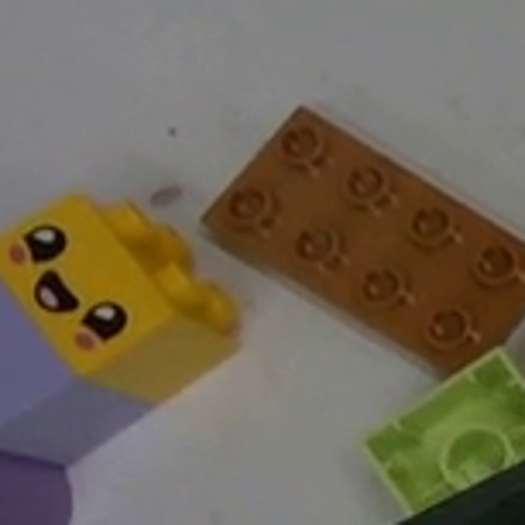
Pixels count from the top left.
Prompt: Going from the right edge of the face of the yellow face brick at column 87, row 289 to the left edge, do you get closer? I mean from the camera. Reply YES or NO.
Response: NO

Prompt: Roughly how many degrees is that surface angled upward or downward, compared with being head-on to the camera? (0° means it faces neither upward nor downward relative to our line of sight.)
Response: Up by 16°

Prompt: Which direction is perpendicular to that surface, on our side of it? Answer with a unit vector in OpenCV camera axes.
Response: (-0.31, -0.28, -0.91)

